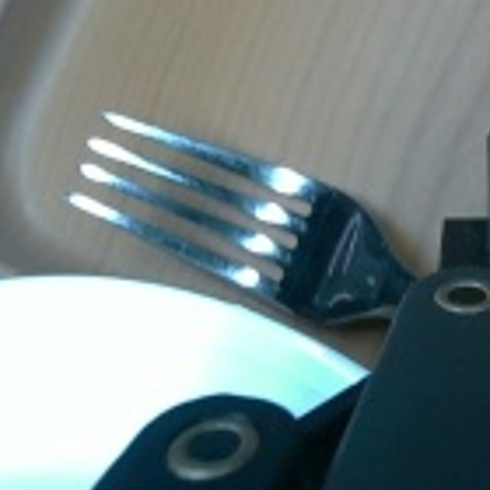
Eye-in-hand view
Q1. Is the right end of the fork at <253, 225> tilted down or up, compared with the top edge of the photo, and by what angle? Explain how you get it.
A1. Ends: right <400, 301>; left <90, 139>
Result: Down by 28 degrees

